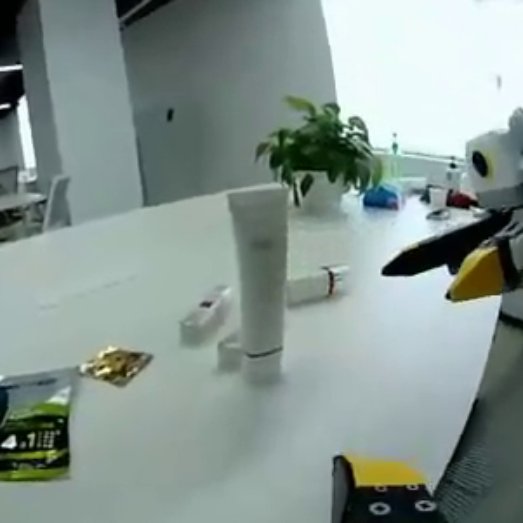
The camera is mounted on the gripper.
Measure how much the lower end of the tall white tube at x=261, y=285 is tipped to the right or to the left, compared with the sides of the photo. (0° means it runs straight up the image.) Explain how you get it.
Ends: lower x=260, y=383; upper x=255, y=187
Result: To the right by 1 degree

